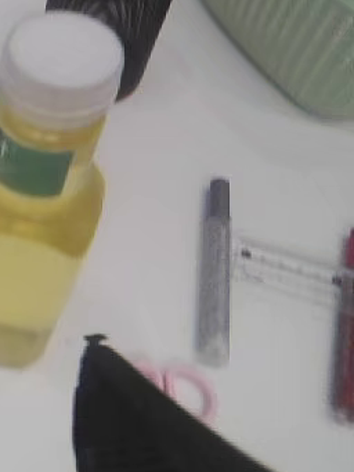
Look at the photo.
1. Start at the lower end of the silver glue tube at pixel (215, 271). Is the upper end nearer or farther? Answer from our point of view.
Farther.
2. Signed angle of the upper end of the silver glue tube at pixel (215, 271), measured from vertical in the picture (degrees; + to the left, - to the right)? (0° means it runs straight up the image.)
-2
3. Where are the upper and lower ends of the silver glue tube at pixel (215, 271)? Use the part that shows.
(219, 179) and (211, 366)
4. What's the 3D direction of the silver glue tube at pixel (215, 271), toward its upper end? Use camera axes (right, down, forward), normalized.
(0.06, -0.82, 0.57)
